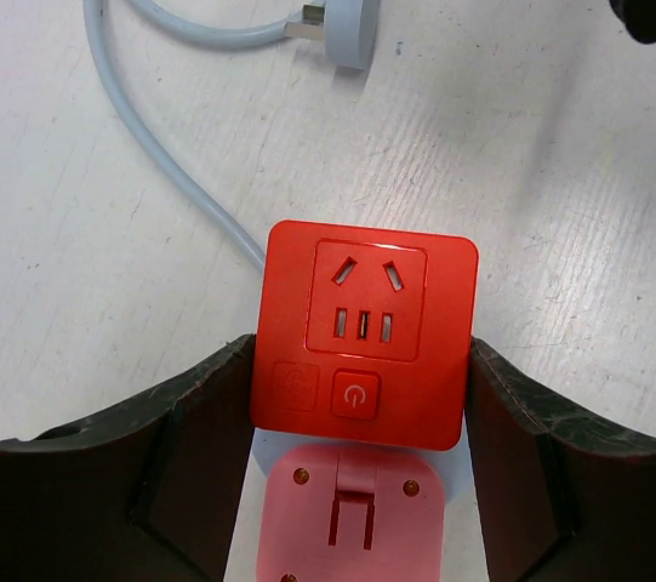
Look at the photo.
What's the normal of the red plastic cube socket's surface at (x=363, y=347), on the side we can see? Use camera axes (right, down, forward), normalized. x=-0.16, y=-0.07, z=-0.99
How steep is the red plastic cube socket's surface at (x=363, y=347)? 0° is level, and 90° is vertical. 1°
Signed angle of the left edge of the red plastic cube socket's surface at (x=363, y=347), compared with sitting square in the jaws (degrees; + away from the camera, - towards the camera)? 2
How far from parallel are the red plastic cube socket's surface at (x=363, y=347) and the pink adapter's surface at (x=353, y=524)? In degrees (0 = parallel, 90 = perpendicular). 8°
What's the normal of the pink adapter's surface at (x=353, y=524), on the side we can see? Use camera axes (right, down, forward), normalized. x=-0.13, y=-0.20, z=-0.97
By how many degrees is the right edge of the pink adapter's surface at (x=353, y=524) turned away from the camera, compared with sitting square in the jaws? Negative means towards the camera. -1
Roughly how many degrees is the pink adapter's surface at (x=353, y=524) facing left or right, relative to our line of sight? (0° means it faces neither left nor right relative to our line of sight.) Left by 4°
